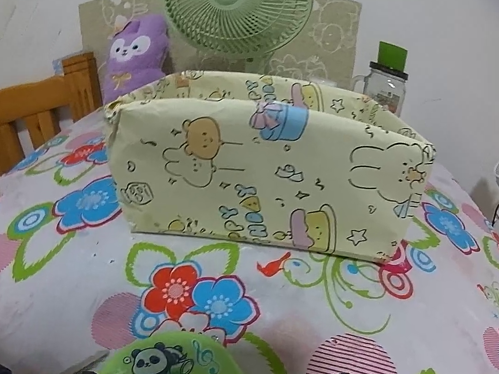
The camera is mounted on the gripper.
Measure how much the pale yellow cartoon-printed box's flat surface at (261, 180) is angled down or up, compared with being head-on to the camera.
30° down
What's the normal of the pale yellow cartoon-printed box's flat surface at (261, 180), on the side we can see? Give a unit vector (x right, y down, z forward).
[-0.07, 0.52, -0.85]
